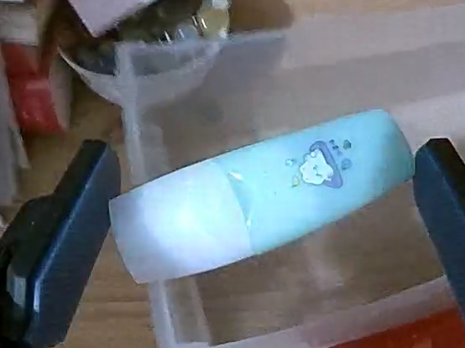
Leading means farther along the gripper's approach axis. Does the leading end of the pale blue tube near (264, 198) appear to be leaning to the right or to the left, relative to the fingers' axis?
To the right
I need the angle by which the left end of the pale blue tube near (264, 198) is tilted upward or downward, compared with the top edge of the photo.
21 degrees downward
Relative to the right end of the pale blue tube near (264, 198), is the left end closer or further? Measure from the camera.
Closer
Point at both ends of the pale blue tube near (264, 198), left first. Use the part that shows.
(117, 247) and (406, 138)
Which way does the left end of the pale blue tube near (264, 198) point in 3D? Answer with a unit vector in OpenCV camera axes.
[-0.93, 0.34, -0.14]
